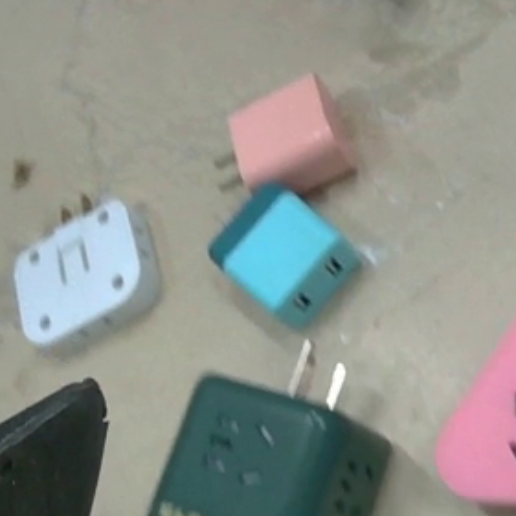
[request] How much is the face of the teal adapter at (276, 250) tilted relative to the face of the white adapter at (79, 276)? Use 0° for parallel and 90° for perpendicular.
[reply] 6 deg
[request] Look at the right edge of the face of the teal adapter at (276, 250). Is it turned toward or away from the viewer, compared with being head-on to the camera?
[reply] toward
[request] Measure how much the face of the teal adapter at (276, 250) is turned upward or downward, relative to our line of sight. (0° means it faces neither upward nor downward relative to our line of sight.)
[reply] up by 25 deg
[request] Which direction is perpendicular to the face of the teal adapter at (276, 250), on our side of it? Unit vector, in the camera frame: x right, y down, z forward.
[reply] [-0.41, -0.37, -0.83]
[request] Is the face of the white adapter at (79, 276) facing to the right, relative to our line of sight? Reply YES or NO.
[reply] NO
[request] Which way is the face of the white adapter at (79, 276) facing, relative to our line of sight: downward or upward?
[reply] up
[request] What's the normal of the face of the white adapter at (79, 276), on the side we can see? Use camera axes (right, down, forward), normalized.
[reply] [-0.45, -0.44, -0.77]
